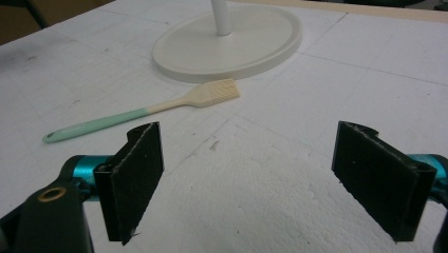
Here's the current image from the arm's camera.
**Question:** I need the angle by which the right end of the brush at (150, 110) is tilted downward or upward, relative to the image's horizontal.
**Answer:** 15° up.

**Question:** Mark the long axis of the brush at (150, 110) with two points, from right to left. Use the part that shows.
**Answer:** (237, 86) and (42, 139)

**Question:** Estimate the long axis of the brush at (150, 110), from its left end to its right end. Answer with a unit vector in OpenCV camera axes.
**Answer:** x=0.96, y=-0.27, z=0.05

